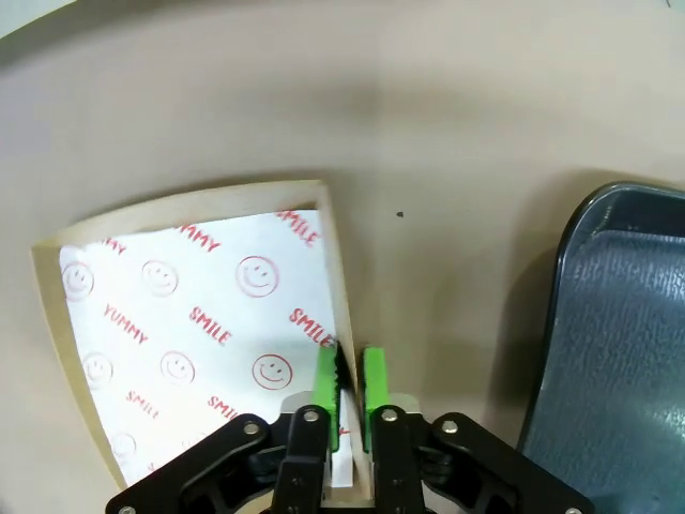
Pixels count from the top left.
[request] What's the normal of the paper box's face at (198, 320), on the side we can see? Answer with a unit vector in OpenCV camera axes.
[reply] [-0.06, 0.18, -0.98]
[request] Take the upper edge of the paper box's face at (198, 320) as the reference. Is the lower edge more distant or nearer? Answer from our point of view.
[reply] More distant
